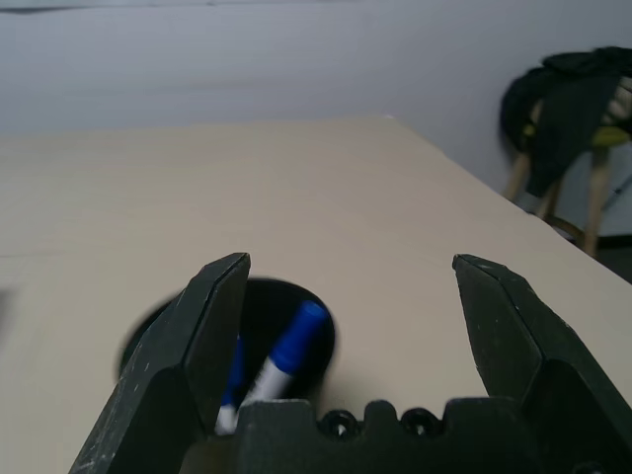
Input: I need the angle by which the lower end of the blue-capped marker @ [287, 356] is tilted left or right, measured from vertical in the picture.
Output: left by 31 degrees
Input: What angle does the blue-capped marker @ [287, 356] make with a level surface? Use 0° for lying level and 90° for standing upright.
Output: 49 degrees
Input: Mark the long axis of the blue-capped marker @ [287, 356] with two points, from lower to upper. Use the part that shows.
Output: [253, 411] and [318, 304]
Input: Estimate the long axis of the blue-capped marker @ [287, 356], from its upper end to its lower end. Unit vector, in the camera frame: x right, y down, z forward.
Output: (-0.52, 0.86, 0.02)
